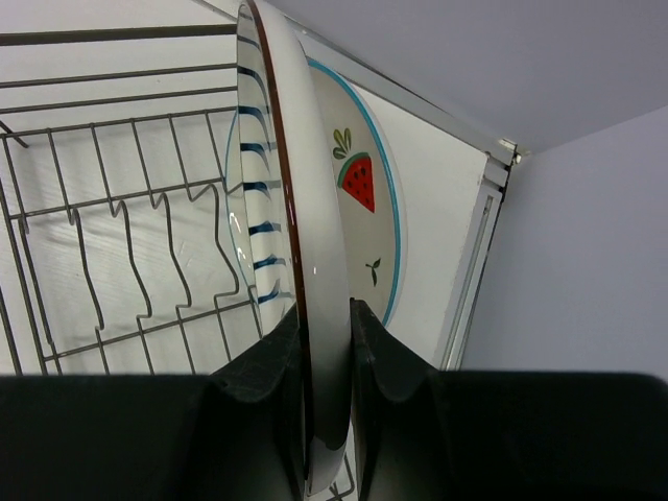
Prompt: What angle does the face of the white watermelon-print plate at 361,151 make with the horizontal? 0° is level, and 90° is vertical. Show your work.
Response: Normal (right, down, forward): [-0.46, 0.03, -0.89]
Up: [0.36, -0.08, -0.93]
Result: 49 degrees.

